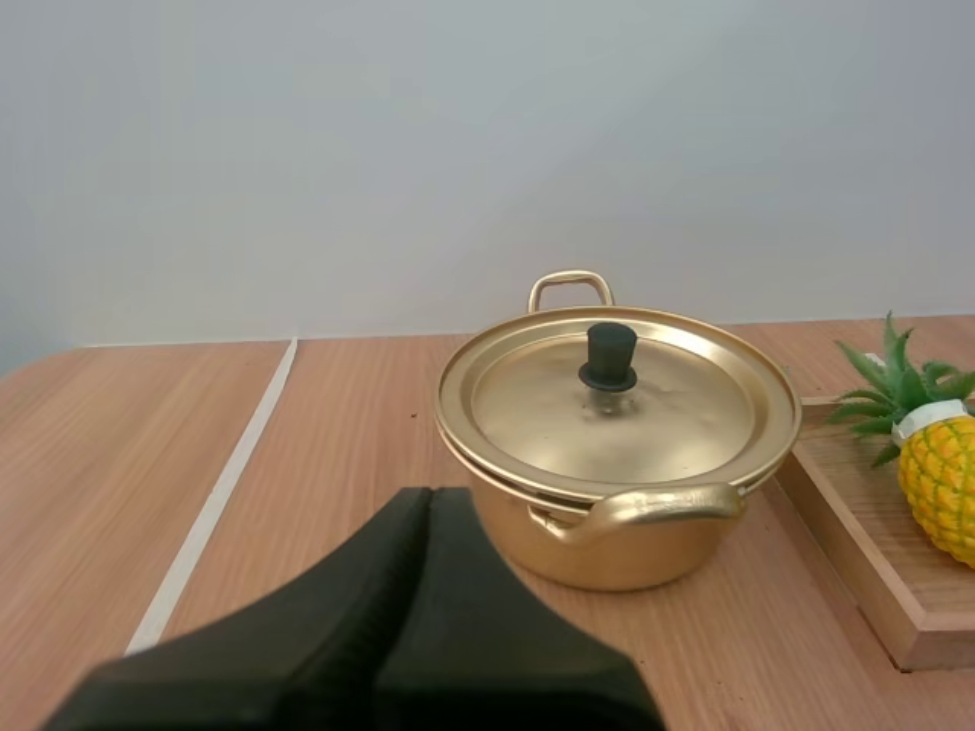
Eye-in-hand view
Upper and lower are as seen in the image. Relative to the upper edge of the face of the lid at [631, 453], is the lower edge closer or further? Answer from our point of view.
Closer.
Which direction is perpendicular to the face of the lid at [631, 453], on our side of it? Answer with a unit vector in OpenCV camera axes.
x=-0.04, y=-0.87, z=-0.50
